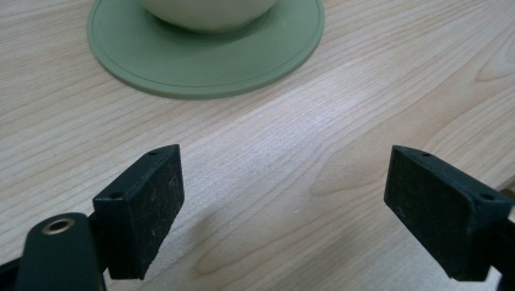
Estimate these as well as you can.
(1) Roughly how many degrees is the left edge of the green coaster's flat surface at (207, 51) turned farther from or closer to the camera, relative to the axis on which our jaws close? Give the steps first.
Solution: Normal (right, down, forward): [0.02, -0.49, -0.87]
Line between the fingertips: [1.00, 0.00, 0.00]
Result: 1° closer to the camera
